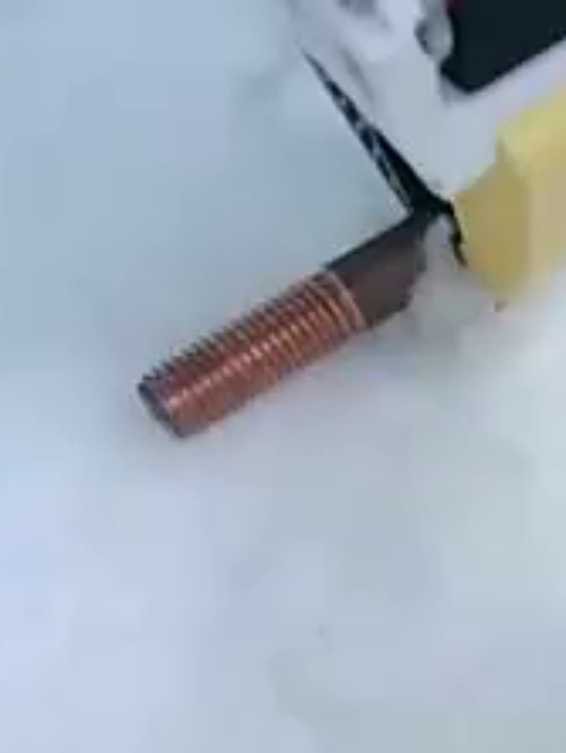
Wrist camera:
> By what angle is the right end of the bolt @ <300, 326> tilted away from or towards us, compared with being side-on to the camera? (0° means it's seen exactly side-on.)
6° away from us
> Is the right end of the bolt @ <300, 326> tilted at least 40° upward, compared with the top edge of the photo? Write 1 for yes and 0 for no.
0
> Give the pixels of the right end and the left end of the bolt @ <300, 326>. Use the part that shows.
<441, 238> and <155, 416>
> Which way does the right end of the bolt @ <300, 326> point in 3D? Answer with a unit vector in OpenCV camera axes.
[0.82, -0.56, 0.09]
